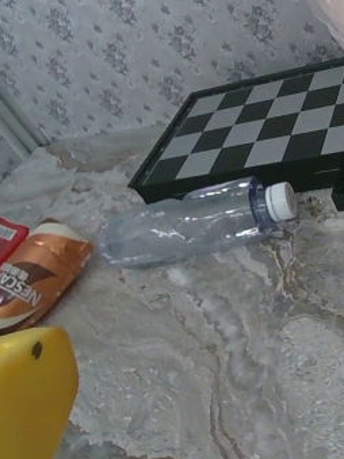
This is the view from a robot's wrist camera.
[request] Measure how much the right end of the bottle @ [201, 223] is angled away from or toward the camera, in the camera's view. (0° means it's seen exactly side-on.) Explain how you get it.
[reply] Ends: right [295, 196]; left [99, 251]
Axis, left to right (right, down, forward): (0.85, -0.23, -0.46)
Result: 25 degrees toward the camera
